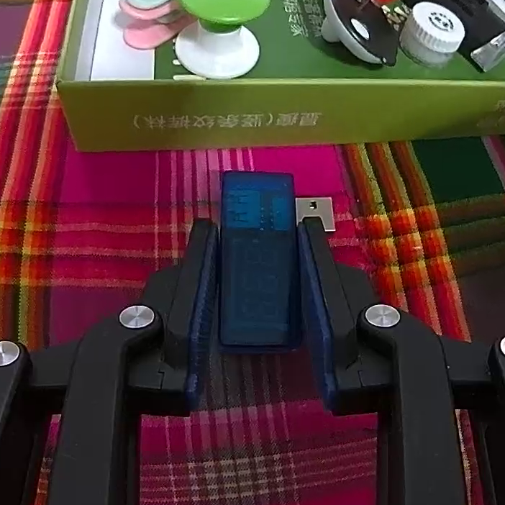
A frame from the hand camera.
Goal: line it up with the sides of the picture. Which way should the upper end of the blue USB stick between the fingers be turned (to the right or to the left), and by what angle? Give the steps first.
Ends: upper (255,171); lower (261,352)
Result: Turn it to the right by 2°
